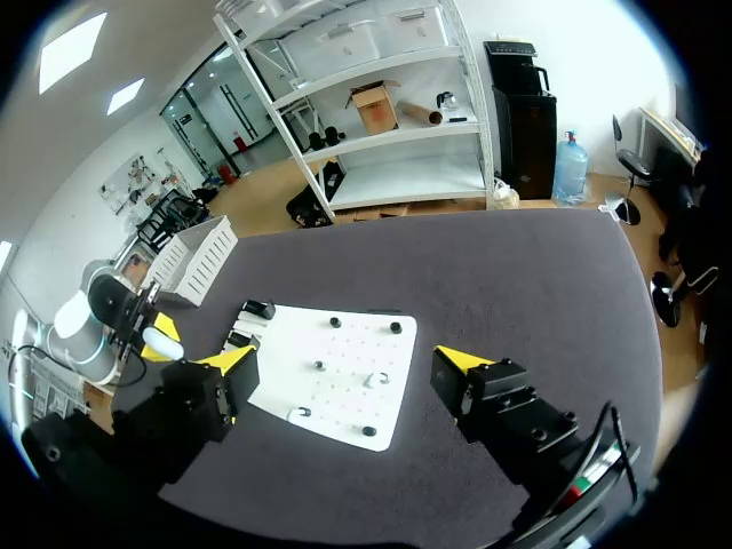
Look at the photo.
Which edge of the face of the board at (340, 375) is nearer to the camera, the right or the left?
right
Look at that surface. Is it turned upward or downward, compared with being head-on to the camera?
up
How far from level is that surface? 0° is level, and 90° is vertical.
0°
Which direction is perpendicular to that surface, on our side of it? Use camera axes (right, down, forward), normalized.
(-0.32, -0.60, -0.74)
